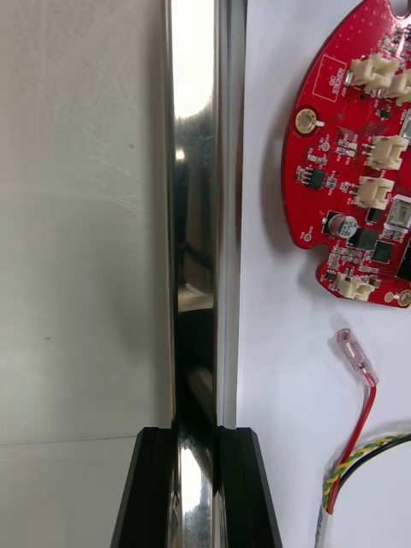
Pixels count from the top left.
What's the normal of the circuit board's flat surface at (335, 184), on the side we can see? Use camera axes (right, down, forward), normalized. (0.11, 0.27, -0.96)
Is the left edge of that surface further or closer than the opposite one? Closer.
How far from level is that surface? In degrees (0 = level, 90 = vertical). 1°.
